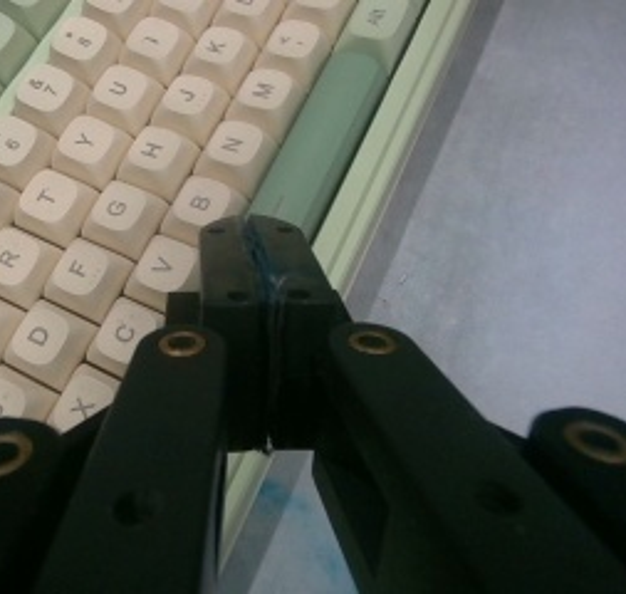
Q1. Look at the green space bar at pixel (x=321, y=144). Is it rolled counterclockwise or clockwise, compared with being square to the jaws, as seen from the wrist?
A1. clockwise

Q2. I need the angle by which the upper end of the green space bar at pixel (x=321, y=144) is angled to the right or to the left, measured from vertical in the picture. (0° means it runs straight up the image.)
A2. to the right by 28°

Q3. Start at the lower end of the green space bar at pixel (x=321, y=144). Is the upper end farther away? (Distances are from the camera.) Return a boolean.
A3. true

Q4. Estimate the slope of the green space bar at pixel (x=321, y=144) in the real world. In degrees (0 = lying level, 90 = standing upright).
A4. 1°

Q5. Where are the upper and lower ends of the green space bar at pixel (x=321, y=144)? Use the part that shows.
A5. (x=368, y=56) and (x=278, y=224)

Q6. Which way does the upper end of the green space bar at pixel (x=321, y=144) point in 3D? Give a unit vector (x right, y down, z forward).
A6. (0.41, -0.84, 0.34)

